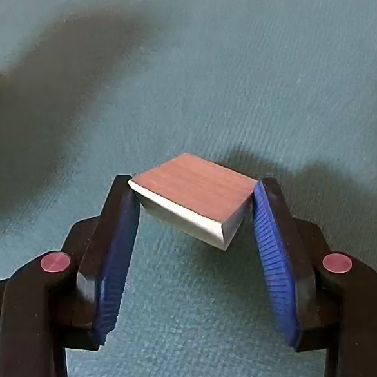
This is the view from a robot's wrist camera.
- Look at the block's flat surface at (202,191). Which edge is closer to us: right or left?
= Left.
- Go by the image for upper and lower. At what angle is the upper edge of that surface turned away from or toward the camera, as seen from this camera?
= 57° away.
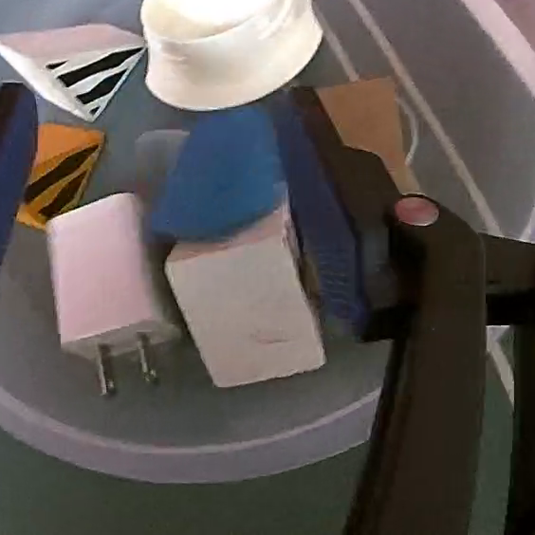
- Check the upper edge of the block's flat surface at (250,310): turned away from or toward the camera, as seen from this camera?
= Toward.
